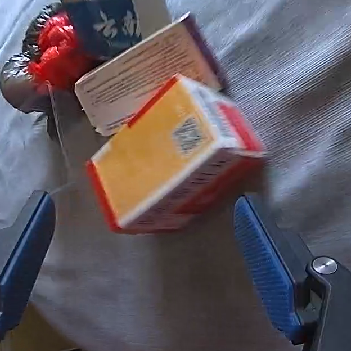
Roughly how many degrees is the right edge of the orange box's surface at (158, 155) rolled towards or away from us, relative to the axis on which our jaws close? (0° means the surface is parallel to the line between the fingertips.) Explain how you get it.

Normal (right, down, forward): (-0.57, -0.04, -0.82)
Line between the fingertips: (0.99, -0.01, 0.10)
Result: 40° towards us

